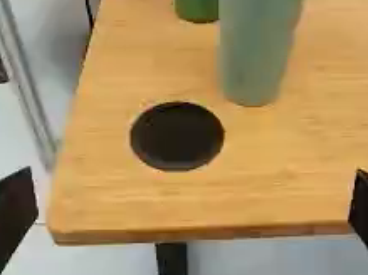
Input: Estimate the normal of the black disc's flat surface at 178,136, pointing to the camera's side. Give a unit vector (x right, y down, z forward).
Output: x=-0.03, y=-0.68, z=-0.73
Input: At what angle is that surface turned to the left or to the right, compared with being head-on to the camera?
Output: 3 deg left
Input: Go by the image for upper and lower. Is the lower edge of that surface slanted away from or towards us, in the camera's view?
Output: towards
